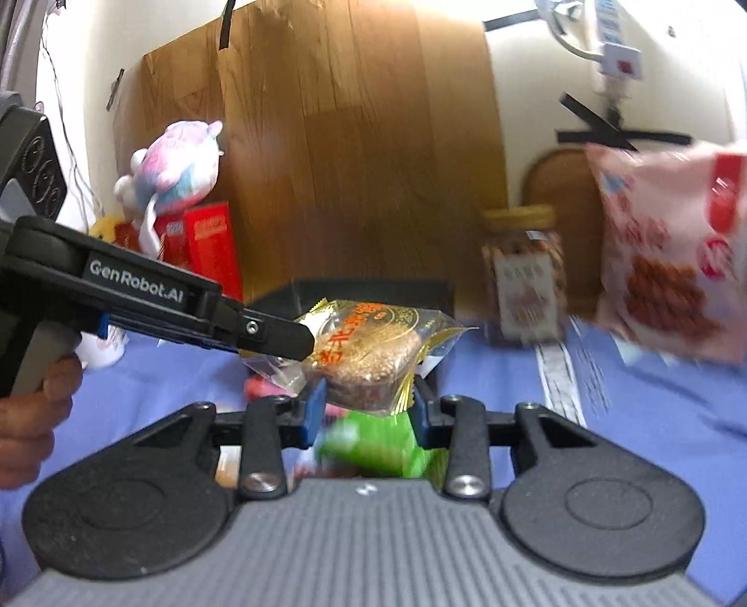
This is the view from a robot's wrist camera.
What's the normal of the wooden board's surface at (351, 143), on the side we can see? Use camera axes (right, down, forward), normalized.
x=-0.30, y=0.39, z=-0.87
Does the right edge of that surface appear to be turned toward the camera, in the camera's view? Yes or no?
yes
